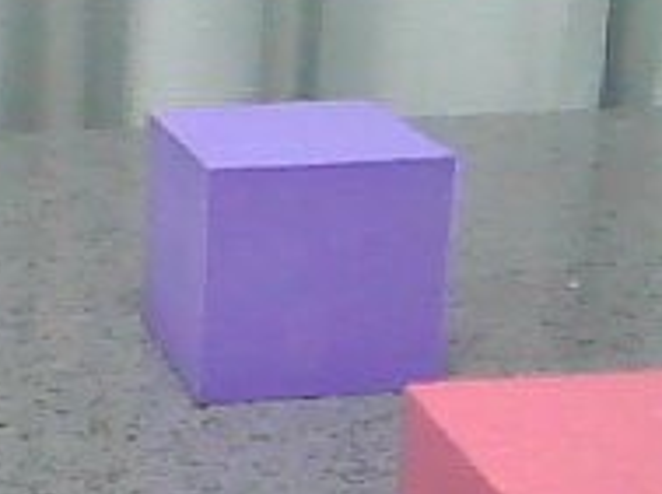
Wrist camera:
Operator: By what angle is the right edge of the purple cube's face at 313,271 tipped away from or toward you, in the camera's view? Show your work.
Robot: Normal (right, down, forward): (0.32, 0.33, -0.89)
Result: 19° away from me
